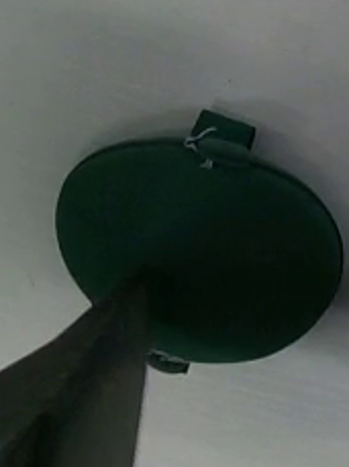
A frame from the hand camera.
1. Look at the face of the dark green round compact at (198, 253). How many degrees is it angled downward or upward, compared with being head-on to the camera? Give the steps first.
Normal (right, down, forward): [-0.25, 0.56, -0.79]
Result: 36 degrees down
